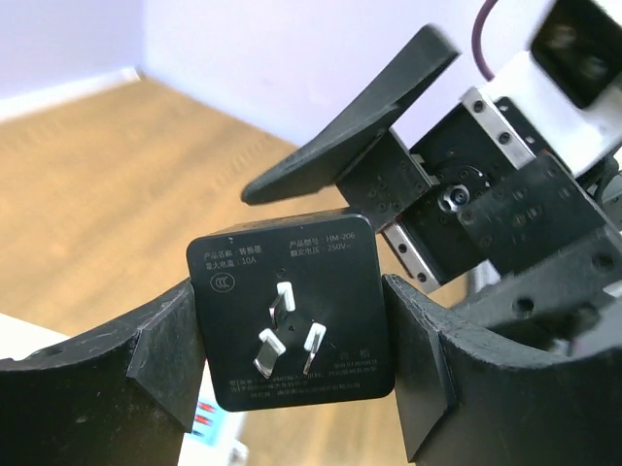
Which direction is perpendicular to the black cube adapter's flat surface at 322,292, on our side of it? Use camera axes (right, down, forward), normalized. [-0.06, 0.08, -1.00]
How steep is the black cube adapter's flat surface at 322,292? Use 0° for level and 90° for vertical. 58 deg
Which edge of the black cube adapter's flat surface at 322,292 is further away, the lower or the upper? the lower edge
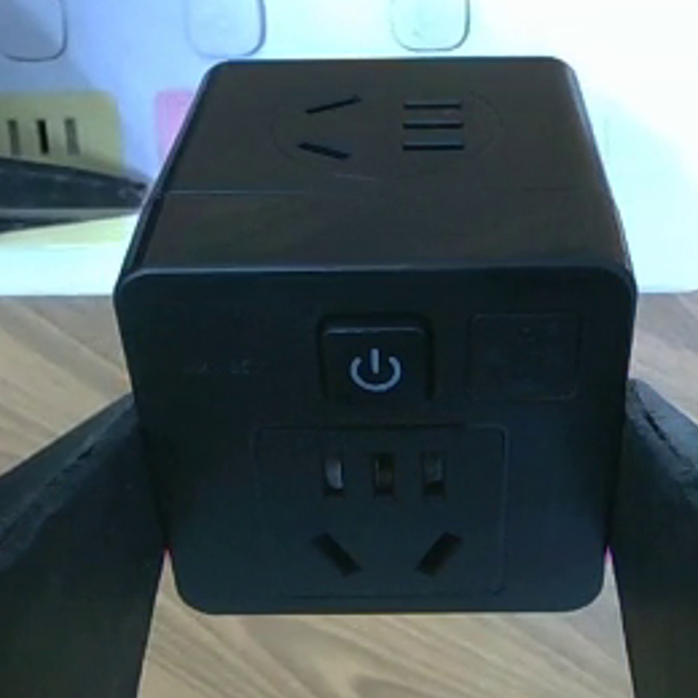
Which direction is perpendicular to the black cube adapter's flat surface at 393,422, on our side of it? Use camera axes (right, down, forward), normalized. [-0.04, 0.56, -0.83]
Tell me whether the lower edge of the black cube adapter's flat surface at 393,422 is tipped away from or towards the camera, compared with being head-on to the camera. away from the camera
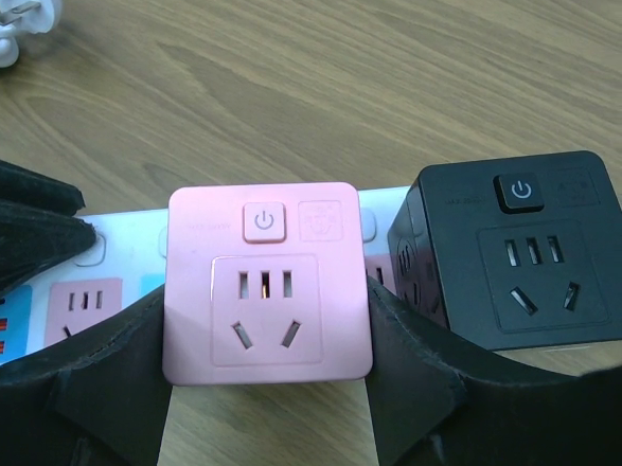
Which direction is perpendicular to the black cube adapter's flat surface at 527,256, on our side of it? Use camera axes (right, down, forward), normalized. [-0.01, -0.33, -0.94]
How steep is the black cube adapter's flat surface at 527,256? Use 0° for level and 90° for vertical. 2 deg
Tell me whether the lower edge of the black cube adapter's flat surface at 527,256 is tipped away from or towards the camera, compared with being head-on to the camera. towards the camera
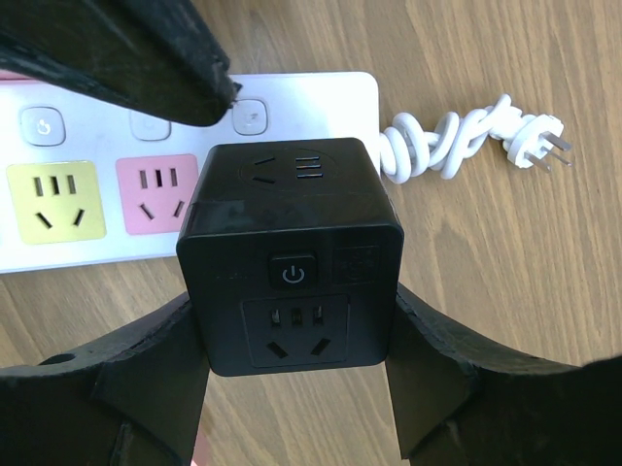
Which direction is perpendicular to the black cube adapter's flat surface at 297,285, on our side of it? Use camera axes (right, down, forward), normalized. [0.08, 0.58, -0.81]
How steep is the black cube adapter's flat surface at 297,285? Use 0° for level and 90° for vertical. 25 deg
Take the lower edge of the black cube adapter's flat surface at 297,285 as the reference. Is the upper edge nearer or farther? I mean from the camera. nearer
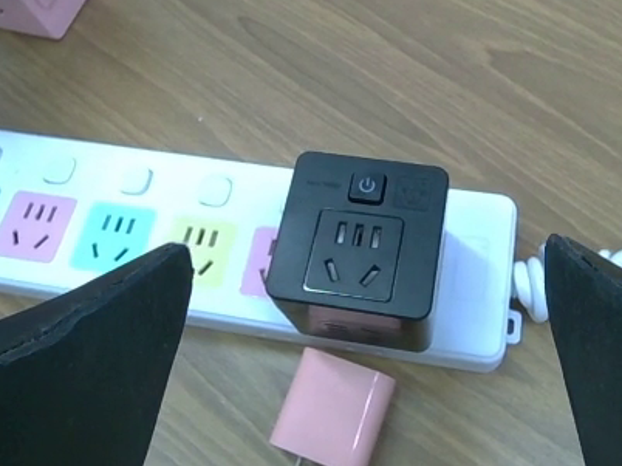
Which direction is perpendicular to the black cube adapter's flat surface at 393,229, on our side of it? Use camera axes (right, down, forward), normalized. [-0.17, -0.36, -0.92]
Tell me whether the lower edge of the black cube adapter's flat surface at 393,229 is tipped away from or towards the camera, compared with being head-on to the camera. towards the camera
